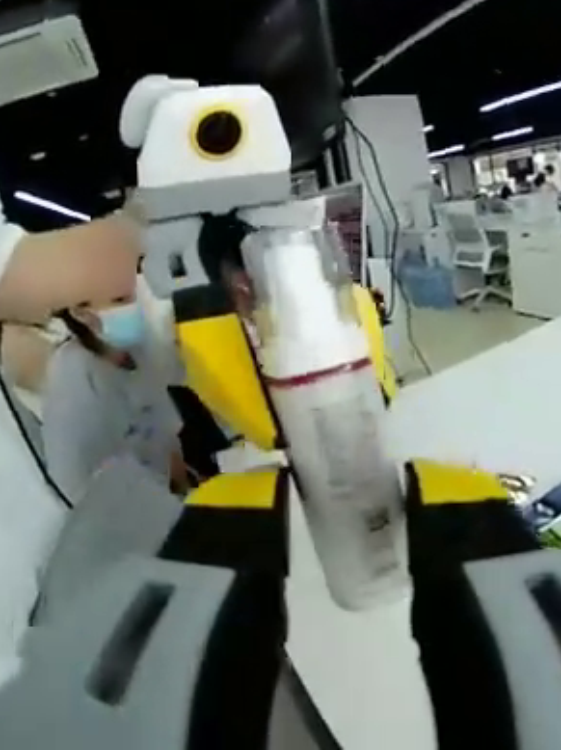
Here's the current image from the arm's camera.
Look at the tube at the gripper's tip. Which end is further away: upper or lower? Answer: The lower end
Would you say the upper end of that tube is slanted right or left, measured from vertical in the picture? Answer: Left
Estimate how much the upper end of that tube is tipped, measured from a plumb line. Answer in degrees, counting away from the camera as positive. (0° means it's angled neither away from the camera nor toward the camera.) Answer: 13
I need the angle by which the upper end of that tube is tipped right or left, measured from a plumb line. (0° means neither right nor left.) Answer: 1 deg left
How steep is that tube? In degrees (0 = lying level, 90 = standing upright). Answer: 76 deg
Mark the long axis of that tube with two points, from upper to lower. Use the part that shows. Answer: 285,225 and 379,605
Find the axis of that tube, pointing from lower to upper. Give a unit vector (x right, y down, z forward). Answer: (-0.23, -0.97, -0.13)
